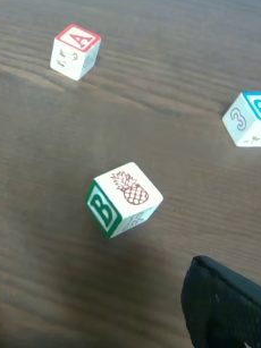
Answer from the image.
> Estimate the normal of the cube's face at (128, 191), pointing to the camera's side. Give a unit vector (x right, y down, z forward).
[0.30, -0.54, -0.79]
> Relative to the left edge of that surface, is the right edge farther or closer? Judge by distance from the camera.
farther
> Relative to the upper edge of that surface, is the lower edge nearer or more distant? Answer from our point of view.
nearer
